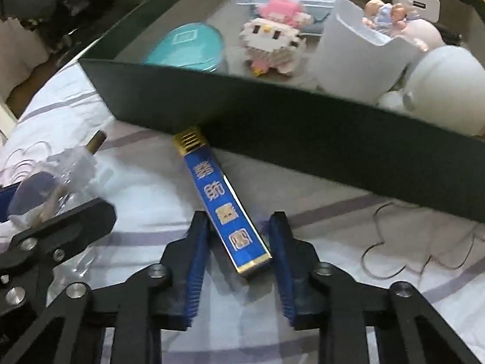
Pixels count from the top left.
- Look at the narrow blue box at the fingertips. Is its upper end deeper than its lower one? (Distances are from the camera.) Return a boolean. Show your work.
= Ends: upper 184,130; lower 258,269
Axis, lower to upper (right, down, forward): (-0.46, -0.77, 0.43)
Result: true
